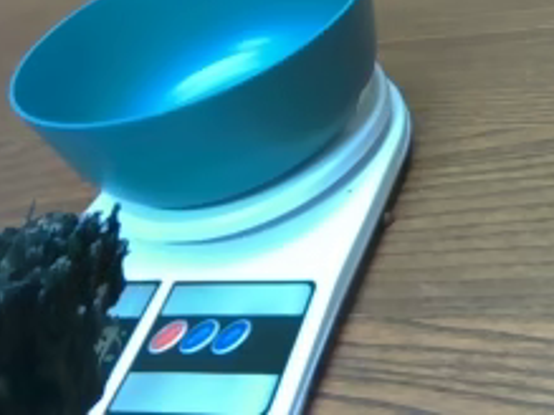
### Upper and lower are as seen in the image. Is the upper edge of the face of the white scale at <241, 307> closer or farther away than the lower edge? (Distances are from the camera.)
Farther away

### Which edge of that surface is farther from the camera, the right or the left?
Left

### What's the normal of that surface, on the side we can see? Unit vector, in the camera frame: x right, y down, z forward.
[-0.37, -0.67, -0.65]

